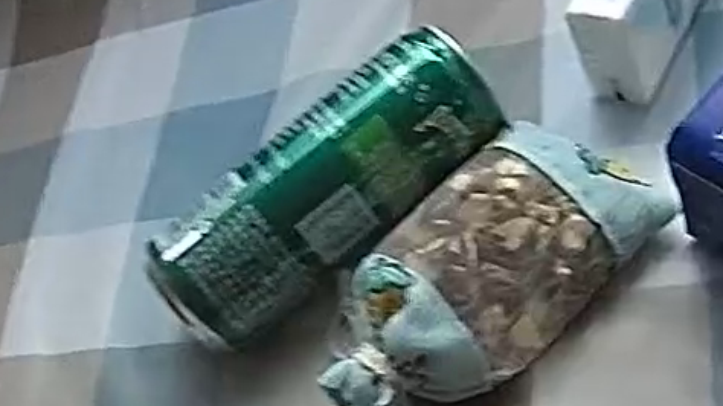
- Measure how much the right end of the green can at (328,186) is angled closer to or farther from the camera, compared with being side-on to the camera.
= 2 degrees farther.
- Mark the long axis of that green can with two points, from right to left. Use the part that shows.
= (471,59) and (187,315)
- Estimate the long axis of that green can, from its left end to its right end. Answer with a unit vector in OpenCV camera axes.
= (0.74, -0.67, 0.05)
